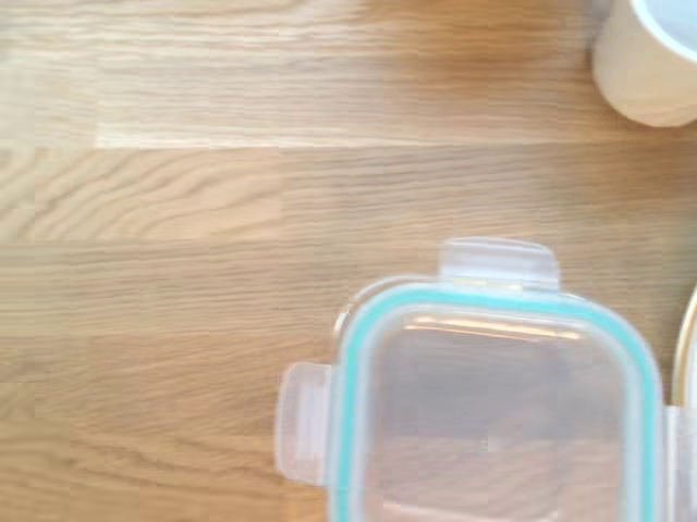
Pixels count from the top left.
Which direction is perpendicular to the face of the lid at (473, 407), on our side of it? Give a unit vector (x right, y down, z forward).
(-0.06, -0.12, -0.99)
